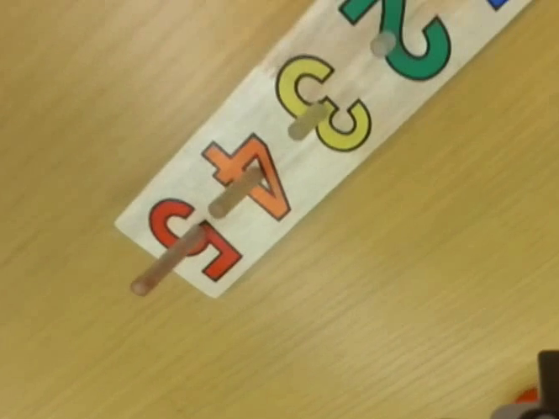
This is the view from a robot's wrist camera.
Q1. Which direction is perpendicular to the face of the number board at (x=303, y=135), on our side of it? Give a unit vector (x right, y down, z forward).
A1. [-0.28, 0.40, -0.88]

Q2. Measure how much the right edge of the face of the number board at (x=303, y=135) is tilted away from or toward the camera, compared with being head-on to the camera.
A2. 15° toward the camera.

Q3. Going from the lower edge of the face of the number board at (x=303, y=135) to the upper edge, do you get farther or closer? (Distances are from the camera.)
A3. Closer.

